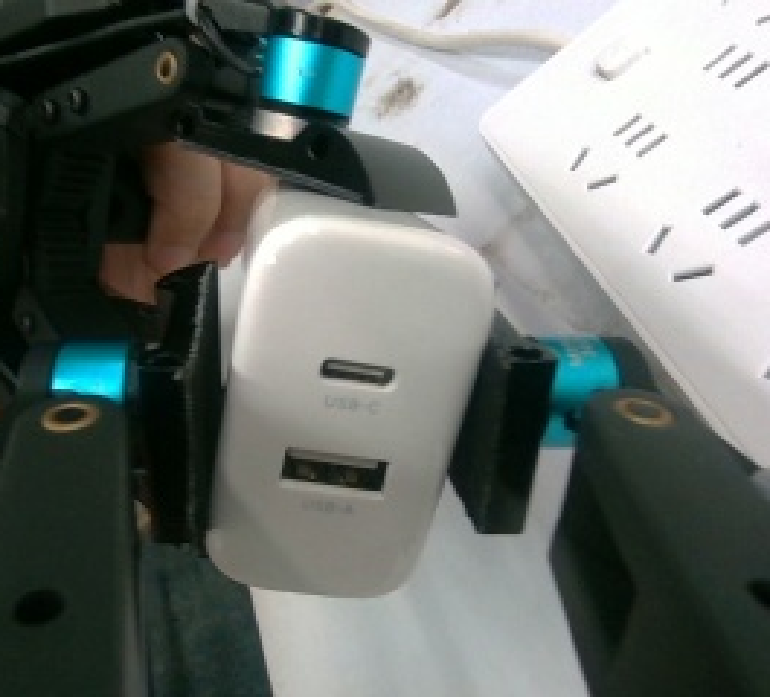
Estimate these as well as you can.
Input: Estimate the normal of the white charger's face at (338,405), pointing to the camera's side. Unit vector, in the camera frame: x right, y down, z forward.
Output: (0.15, 0.27, -0.95)
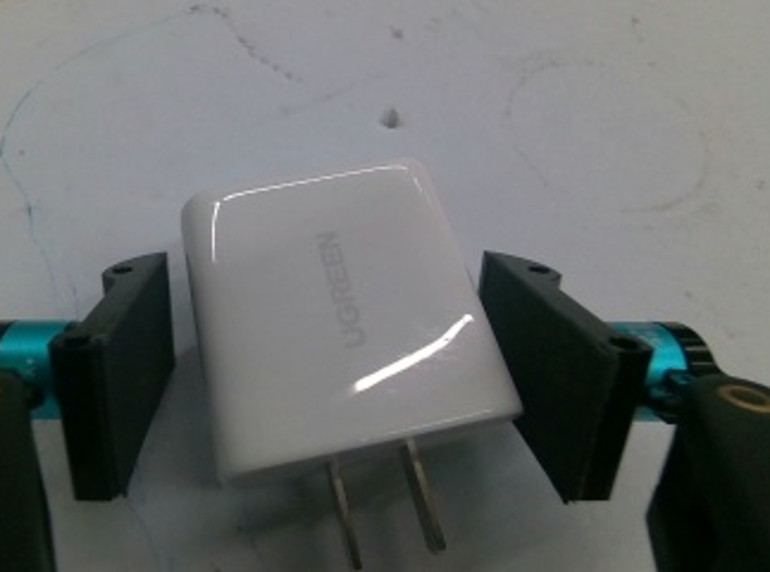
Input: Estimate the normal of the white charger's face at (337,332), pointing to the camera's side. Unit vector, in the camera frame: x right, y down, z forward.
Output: (0.18, -0.42, -0.89)
